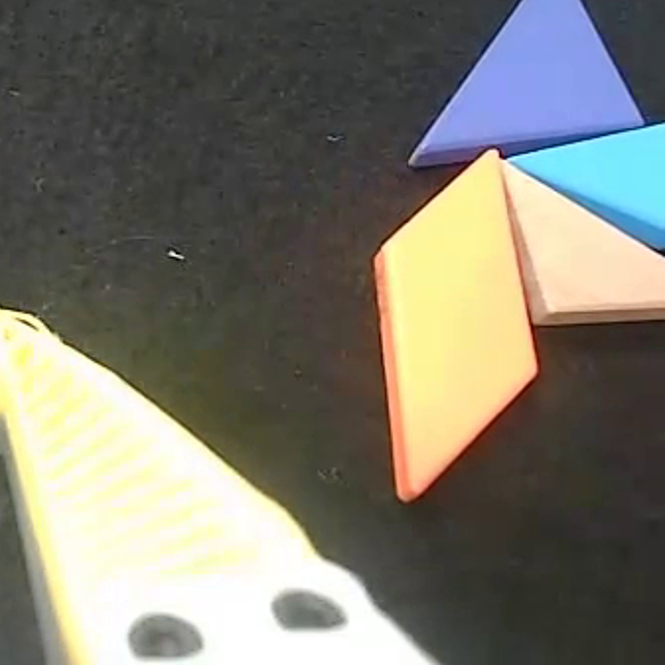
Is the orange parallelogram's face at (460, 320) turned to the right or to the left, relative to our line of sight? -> To the right
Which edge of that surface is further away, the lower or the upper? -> The upper edge
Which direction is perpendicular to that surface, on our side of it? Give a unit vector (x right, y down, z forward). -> [0.22, -0.34, -0.91]
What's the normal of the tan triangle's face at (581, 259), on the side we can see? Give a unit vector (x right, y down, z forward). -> [0.25, -0.32, -0.91]
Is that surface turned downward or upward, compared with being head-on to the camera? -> Upward
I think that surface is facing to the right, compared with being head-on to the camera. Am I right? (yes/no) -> Yes
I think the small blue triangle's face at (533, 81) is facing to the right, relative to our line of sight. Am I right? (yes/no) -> Yes
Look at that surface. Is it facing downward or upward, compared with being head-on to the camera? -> Upward
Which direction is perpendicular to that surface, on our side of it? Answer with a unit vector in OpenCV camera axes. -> [0.14, -0.33, -0.93]
